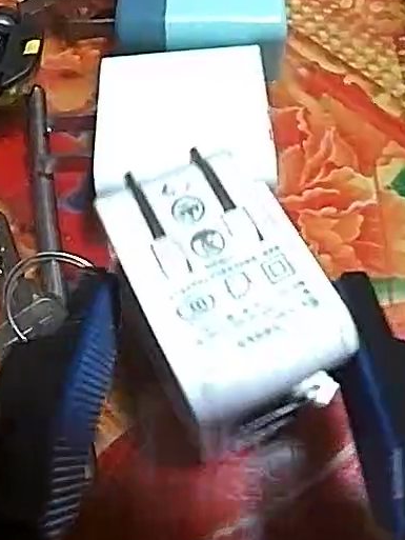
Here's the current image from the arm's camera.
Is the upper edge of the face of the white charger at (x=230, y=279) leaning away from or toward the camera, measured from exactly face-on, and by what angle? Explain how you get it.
Normal (right, down, forward): x=-0.09, y=-0.52, z=-0.85
Result: Away from the camera by 30 degrees
